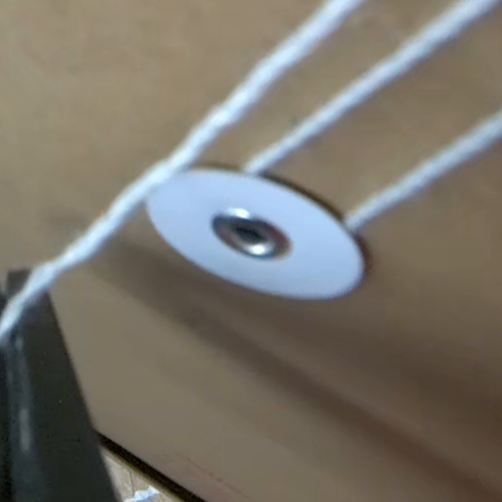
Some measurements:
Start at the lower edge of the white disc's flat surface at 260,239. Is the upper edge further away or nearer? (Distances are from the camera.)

nearer

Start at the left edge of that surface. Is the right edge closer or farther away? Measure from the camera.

closer

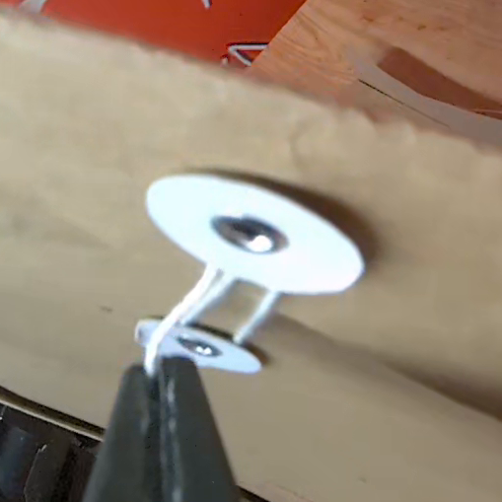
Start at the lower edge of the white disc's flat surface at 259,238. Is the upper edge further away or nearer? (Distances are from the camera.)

nearer

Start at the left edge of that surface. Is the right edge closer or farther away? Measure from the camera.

closer

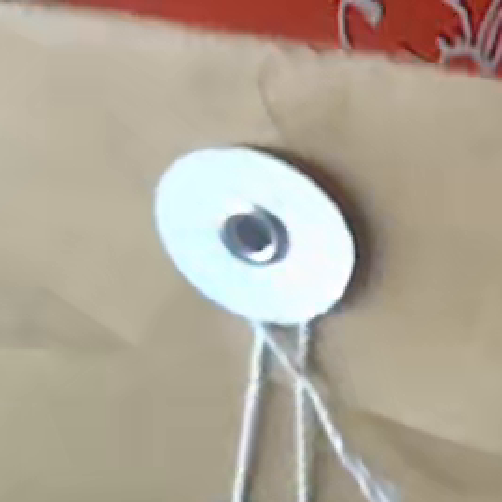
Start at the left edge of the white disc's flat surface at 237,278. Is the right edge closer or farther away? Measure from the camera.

closer

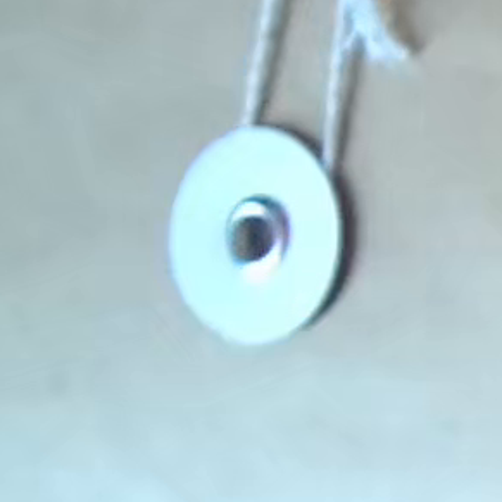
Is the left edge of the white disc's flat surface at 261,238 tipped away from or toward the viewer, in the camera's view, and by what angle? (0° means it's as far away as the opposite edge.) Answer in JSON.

{"direction": "away", "degrees": 46}

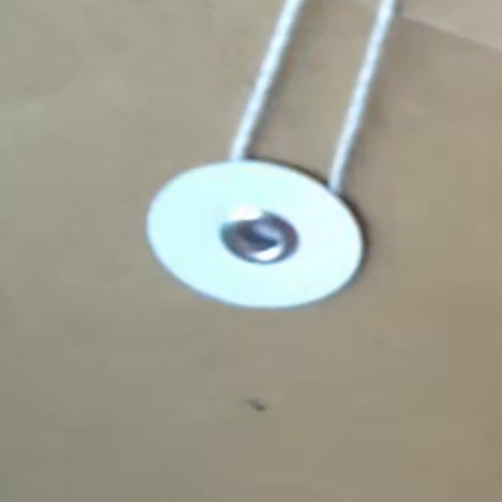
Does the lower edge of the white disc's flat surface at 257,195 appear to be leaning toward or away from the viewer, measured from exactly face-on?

away

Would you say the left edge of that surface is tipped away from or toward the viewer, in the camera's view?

away

